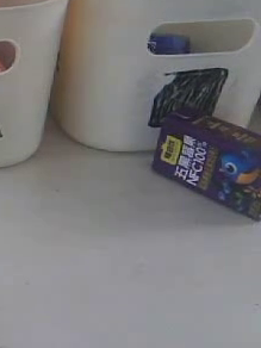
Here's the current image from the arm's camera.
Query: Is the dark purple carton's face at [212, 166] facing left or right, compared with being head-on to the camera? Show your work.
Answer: Normal (right, down, forward): x=-0.64, y=0.33, z=-0.70
Result: Left
